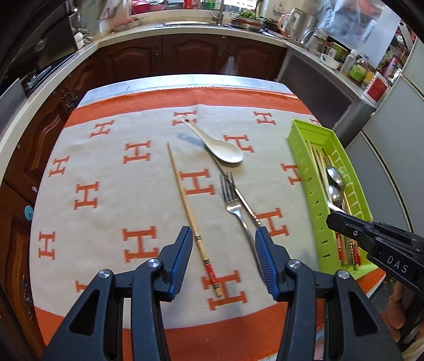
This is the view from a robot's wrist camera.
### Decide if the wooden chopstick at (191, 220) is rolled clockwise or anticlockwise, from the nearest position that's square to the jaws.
Anticlockwise

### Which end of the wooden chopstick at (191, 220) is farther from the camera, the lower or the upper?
The upper end

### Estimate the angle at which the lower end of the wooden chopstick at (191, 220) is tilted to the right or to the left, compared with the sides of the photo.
19 deg to the right

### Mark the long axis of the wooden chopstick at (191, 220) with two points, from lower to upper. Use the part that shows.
(220, 296) and (167, 142)

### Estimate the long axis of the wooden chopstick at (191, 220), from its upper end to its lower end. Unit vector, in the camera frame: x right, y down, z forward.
(0.34, 0.81, -0.48)

